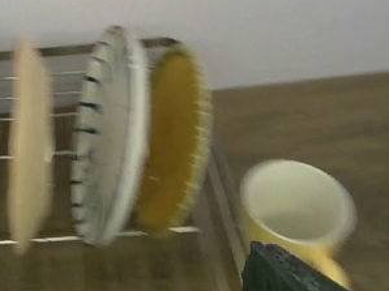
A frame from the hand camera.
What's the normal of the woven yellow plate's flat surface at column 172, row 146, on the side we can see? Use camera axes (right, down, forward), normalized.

(-0.87, -0.18, -0.45)

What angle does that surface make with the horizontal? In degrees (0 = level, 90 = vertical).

68 degrees.

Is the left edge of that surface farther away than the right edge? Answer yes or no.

Yes.

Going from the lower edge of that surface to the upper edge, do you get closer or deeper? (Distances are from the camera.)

Deeper.

